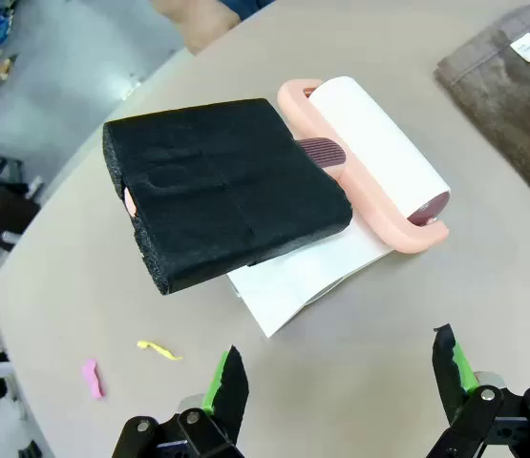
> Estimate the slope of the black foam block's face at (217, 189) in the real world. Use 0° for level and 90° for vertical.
42 degrees
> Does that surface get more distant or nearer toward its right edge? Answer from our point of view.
More distant
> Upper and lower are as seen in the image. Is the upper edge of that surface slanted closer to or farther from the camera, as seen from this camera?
Farther
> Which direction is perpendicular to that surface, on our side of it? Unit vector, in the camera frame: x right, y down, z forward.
x=0.33, y=-0.50, z=-0.80
